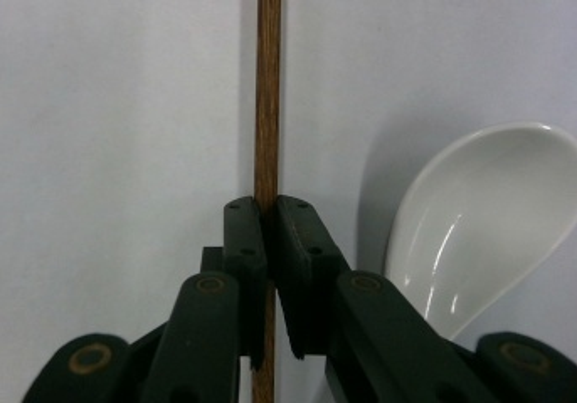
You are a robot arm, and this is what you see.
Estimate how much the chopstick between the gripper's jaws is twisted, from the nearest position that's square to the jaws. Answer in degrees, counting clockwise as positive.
0
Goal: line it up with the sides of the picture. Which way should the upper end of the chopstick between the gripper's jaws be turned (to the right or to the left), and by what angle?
turn it left by 1 deg
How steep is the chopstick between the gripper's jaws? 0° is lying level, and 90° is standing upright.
0 deg
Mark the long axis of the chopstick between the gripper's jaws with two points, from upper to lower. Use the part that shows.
(269, 0) and (265, 217)
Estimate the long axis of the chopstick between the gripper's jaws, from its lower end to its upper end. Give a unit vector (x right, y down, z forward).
[0.02, -0.99, -0.13]
